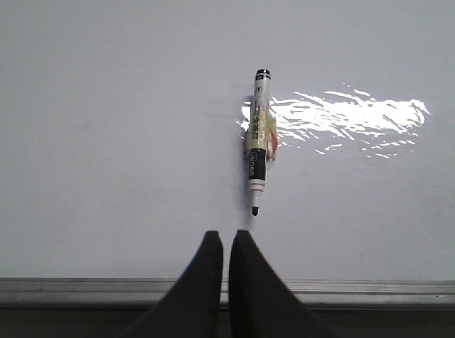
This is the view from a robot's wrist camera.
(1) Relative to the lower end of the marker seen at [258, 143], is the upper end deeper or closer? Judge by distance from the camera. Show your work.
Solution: Ends: upper [261, 69]; lower [255, 215]
Axis, lower to upper (right, down, forward): x=0.07, y=-0.96, z=0.27
Result: deeper
